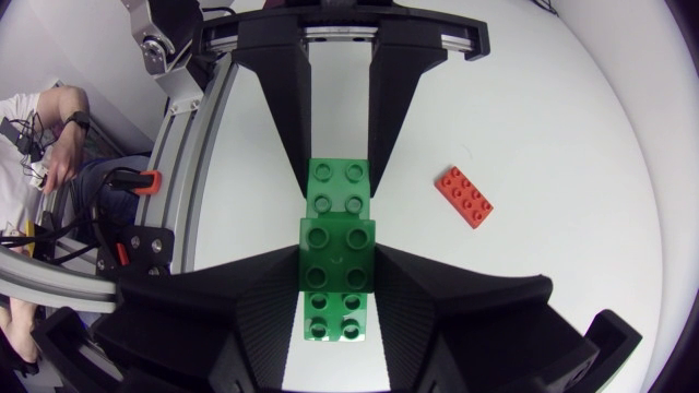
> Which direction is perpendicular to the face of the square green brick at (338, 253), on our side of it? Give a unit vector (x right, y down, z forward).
x=0.03, y=-0.08, z=-1.00
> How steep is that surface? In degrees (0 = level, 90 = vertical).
16 deg
